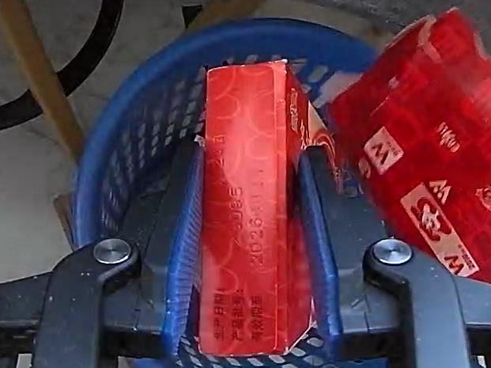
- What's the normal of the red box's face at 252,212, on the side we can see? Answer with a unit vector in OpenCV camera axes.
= [-0.16, -0.14, -0.98]
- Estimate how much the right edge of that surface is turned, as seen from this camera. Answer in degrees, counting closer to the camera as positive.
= 8
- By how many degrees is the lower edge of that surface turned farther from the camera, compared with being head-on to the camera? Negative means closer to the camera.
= -5
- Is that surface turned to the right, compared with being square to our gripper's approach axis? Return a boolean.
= false
